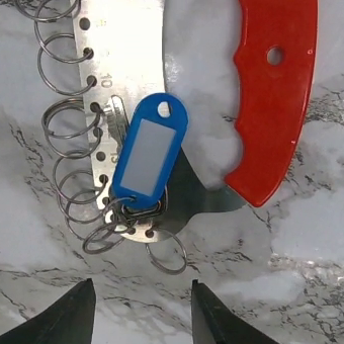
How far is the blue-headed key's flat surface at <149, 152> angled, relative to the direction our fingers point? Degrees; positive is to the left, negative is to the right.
2
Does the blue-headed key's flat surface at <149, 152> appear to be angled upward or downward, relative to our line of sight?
Downward
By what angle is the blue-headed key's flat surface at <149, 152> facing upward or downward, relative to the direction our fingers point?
27 degrees upward
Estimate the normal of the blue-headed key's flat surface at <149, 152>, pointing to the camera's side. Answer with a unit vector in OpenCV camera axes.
[0.00, 0.23, -0.97]
